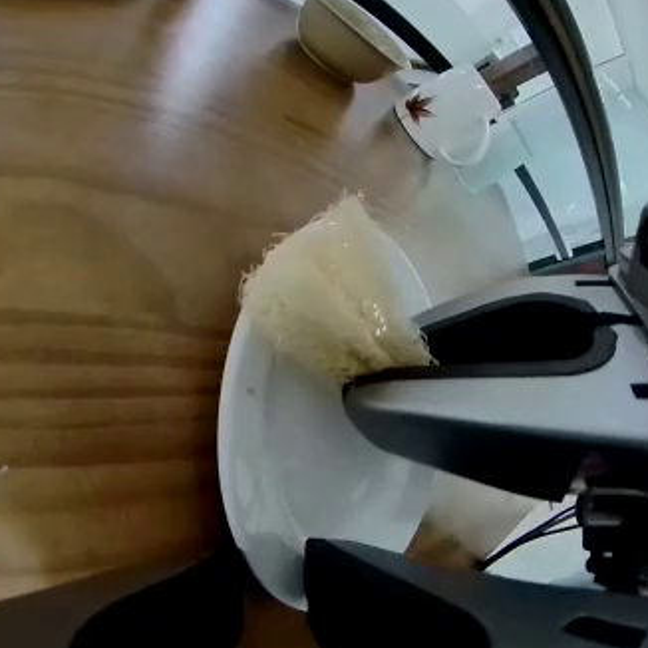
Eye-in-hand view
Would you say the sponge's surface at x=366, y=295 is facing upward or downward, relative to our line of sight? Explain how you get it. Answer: Normal (right, down, forward): (0.24, -0.07, -0.97)
Result: Upward
